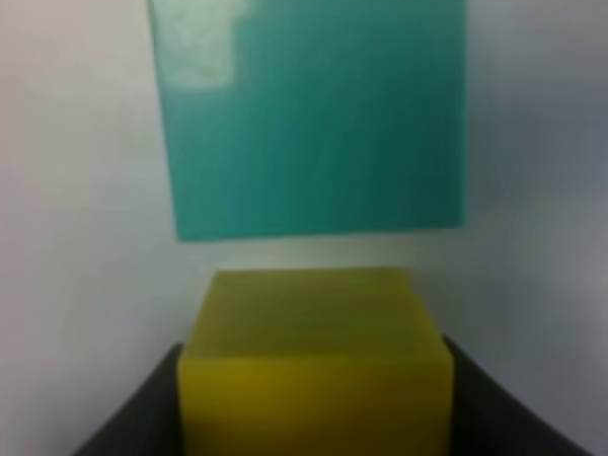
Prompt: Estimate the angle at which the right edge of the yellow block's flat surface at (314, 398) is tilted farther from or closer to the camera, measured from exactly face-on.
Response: farther by 2°

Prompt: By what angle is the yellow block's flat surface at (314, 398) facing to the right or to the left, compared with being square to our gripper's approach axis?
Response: left by 2°

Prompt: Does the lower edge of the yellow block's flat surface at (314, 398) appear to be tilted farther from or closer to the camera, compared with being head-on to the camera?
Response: farther

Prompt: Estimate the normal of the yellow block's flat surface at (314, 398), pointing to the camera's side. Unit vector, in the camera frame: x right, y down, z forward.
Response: (0.02, 0.17, -0.99)

